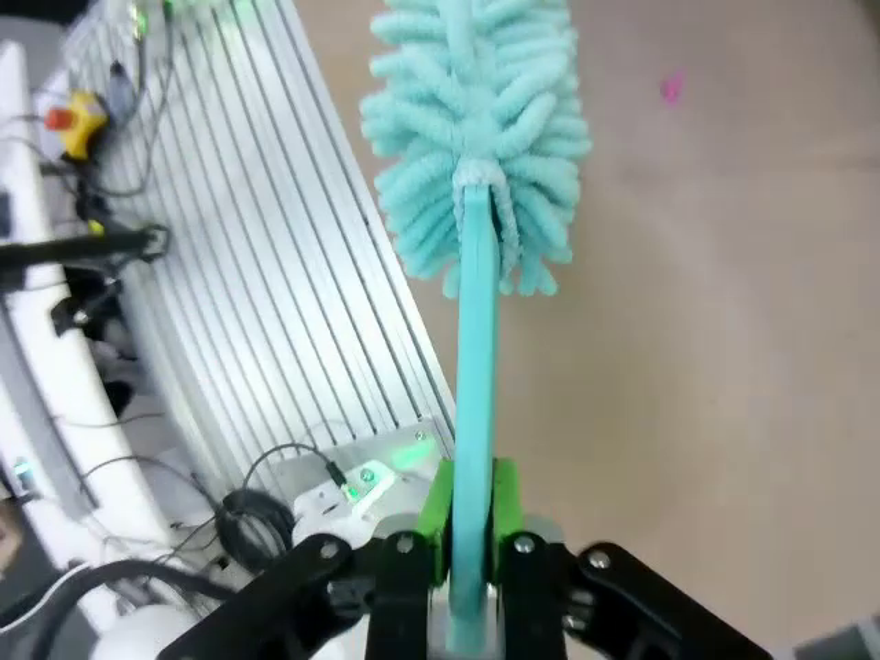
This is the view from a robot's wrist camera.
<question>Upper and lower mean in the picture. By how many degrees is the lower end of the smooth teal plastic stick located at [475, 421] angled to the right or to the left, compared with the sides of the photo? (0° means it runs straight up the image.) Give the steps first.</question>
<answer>Ends: lower [461, 655]; upper [482, 187]
Result: 3° left</answer>
